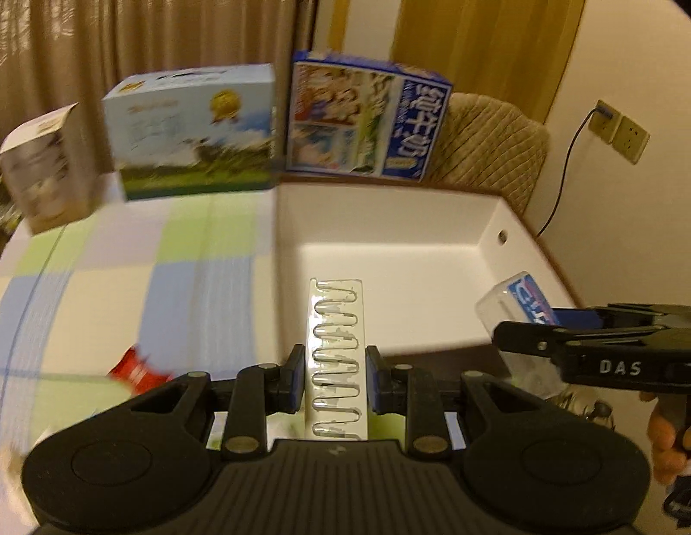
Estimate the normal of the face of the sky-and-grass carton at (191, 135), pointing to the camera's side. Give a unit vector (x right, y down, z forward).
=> (0.24, 0.72, -0.65)
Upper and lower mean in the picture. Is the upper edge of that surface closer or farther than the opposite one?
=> Closer.
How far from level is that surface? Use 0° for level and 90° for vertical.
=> 89 degrees.
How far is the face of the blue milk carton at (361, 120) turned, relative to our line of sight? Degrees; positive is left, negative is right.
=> -7
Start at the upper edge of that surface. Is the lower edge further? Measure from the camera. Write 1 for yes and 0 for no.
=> 1
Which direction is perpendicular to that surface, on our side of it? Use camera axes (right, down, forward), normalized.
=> (0.07, 0.73, -0.68)
